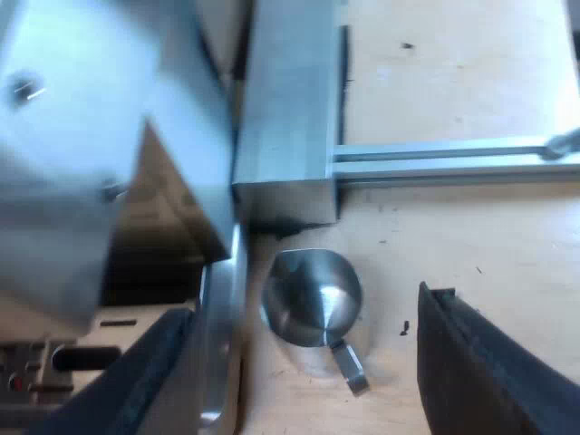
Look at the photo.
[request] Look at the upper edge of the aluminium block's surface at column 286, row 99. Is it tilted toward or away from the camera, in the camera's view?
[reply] away from the camera
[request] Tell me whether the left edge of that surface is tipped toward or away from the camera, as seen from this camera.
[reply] away from the camera
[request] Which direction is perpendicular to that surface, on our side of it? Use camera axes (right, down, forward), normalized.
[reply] [-0.15, -0.48, -0.87]
